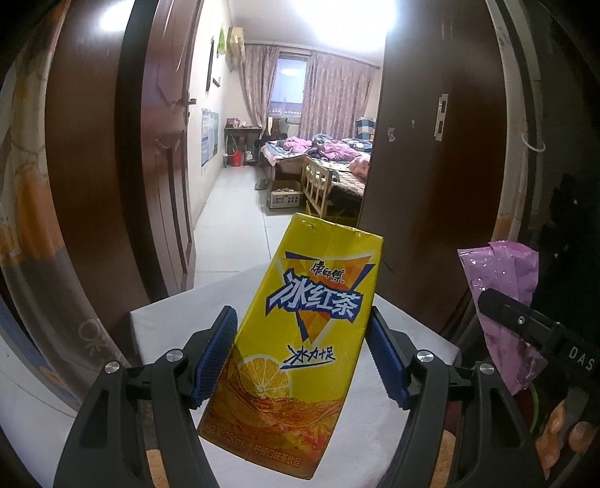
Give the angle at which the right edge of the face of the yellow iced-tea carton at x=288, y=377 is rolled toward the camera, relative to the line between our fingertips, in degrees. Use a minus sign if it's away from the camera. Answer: 1
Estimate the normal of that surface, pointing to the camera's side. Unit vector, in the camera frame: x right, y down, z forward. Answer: x=0.00, y=-0.59, z=-0.81
